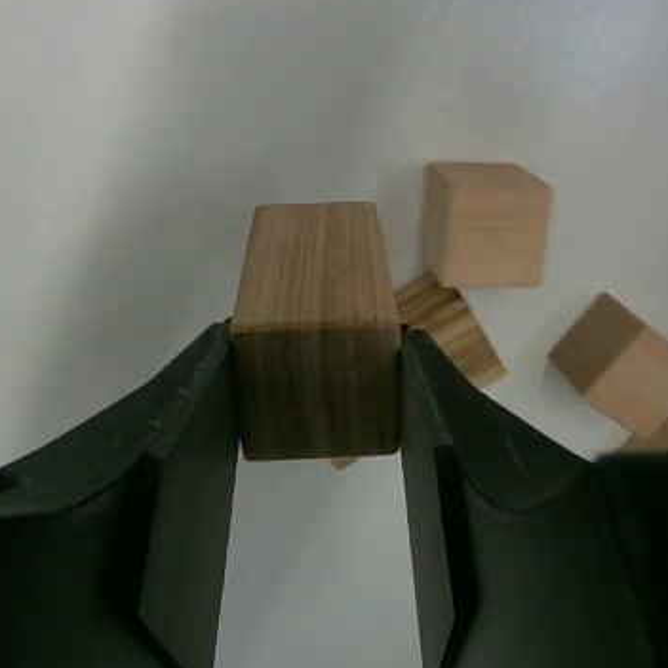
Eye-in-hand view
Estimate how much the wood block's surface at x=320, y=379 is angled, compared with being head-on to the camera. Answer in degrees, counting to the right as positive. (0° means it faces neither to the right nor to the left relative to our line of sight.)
0
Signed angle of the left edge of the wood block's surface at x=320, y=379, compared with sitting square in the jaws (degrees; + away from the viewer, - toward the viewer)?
-2
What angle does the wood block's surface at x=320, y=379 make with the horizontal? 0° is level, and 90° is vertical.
7 deg
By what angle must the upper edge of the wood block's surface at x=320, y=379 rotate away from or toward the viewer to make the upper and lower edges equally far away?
Turn it away from the viewer by 33 deg
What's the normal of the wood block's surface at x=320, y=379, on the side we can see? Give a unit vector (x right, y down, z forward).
[0.02, 0.50, -0.87]
